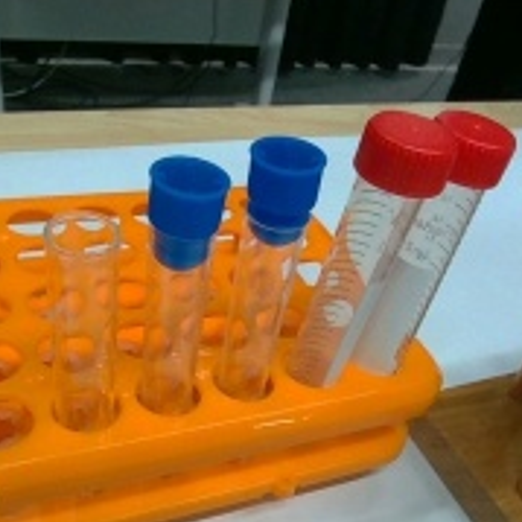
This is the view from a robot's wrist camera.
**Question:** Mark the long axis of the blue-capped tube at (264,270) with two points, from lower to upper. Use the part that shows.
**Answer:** (236,397) and (294,138)

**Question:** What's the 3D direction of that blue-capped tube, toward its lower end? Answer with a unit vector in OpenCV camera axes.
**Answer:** [-0.16, 0.77, 0.62]

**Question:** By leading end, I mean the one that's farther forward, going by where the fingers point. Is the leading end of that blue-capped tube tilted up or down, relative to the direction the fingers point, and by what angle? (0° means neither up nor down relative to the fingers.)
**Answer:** 62° down.

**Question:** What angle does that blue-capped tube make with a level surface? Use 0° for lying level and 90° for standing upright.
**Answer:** 85°.

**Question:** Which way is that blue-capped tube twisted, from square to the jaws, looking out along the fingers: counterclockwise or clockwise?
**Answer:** Clockwise.

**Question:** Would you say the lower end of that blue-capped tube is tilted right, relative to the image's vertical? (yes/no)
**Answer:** No.

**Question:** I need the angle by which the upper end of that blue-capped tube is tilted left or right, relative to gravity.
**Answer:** 1° left.

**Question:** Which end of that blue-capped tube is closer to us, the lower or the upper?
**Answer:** The upper end.

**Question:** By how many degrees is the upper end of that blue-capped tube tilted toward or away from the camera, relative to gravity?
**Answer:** 5° toward the camera.

